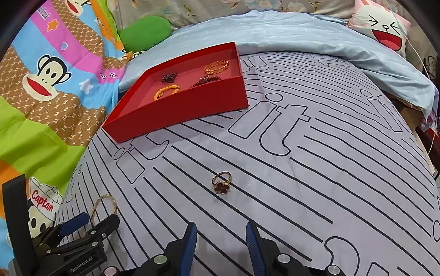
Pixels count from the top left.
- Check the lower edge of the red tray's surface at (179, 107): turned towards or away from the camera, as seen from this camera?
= away from the camera
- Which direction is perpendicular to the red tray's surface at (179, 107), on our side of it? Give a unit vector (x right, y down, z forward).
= (-0.01, 0.73, -0.69)
